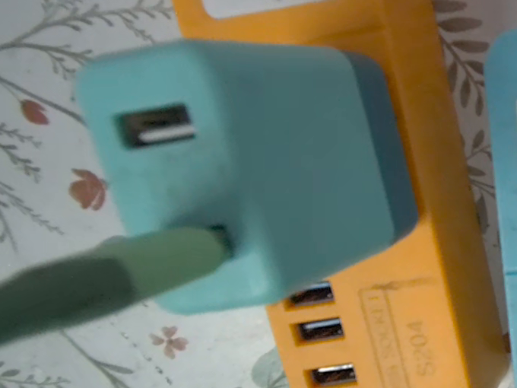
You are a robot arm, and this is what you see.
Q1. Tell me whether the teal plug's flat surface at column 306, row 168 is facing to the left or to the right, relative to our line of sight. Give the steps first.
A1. Normal (right, down, forward): (0.70, -0.12, -0.70)
Result: to the right

